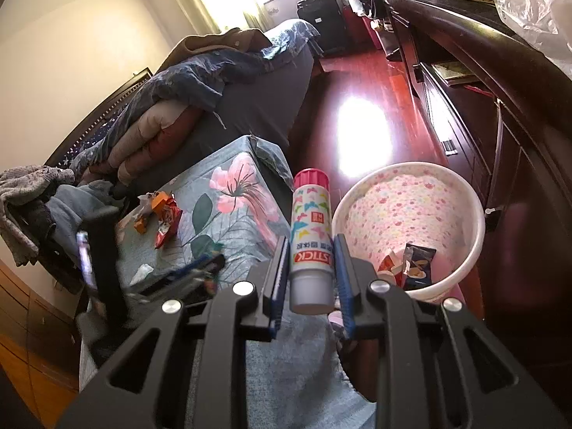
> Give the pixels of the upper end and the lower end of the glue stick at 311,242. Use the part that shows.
310,168 and 312,314
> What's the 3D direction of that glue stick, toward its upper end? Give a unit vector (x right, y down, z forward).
[0.06, -0.78, 0.62]
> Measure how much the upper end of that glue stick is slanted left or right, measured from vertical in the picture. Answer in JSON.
{"direction": "left", "degrees": 1}
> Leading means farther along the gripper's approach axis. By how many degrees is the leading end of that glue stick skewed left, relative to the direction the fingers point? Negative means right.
1
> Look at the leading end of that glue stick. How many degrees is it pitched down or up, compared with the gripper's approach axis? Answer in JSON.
{"direction": "up", "degrees": 29}
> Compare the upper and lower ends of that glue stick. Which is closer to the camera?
lower
